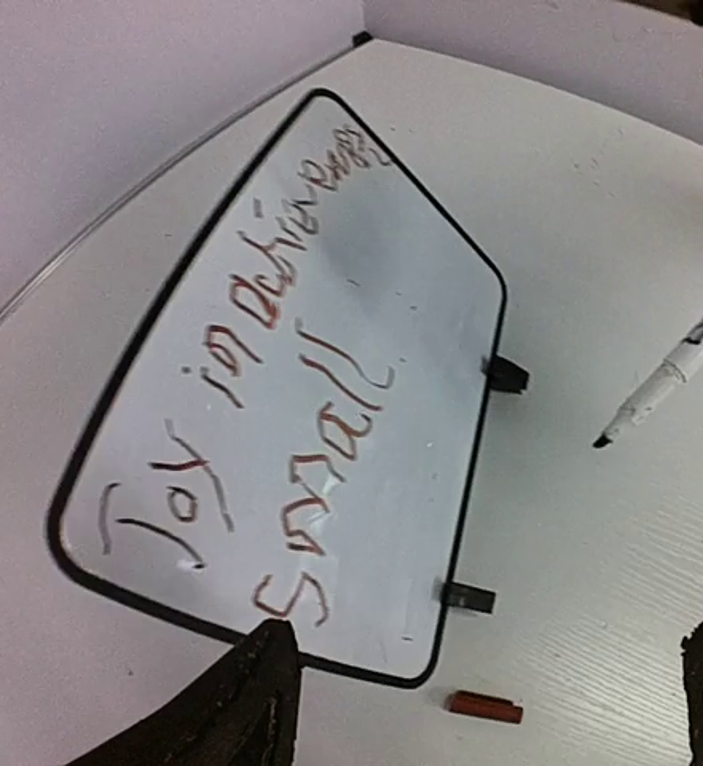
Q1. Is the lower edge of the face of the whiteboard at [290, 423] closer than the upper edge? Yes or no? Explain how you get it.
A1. Normal (right, down, forward): x=0.64, y=-0.20, z=-0.75
Result: yes

